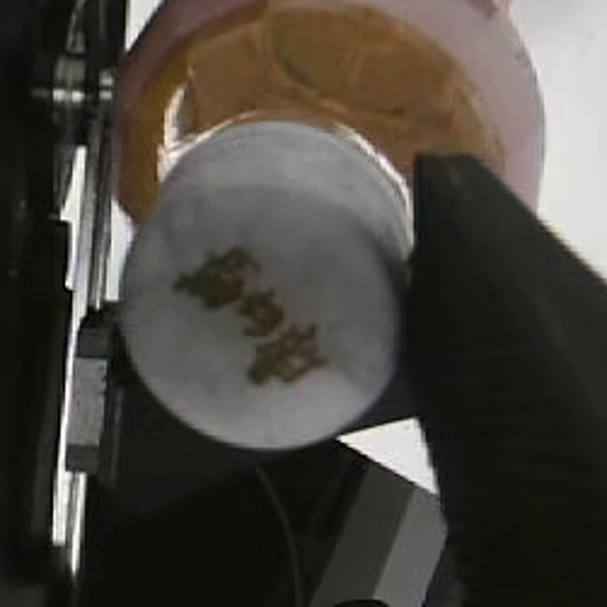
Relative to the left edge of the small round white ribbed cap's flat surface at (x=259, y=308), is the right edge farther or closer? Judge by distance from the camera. closer
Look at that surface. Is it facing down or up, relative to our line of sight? down
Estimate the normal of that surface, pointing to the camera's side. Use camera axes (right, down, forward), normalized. (-0.22, 0.42, -0.88)
